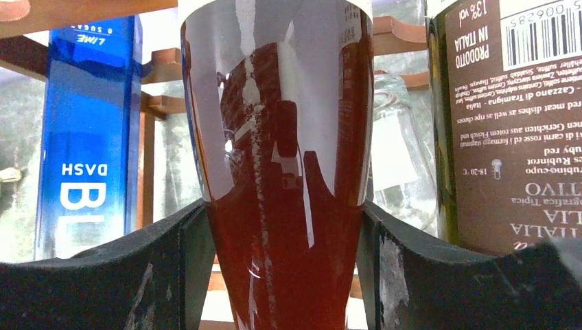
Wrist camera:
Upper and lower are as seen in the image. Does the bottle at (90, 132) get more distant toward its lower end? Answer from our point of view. nope
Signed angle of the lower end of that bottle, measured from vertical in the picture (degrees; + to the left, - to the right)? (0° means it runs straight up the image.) 3
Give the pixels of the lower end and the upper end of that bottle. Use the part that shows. (84, 256) and (98, 4)
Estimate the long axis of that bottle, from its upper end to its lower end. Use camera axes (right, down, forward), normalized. x=0.01, y=1.00, z=-0.10
